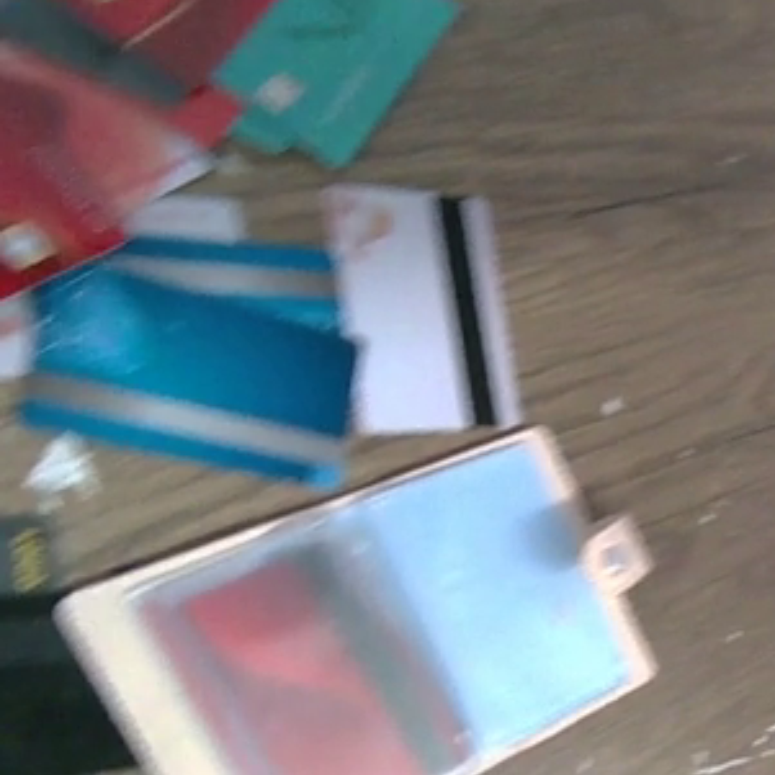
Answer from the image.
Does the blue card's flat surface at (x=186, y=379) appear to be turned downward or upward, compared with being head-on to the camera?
upward
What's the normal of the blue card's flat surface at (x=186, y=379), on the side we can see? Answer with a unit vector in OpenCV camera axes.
[0.23, -0.25, -0.94]
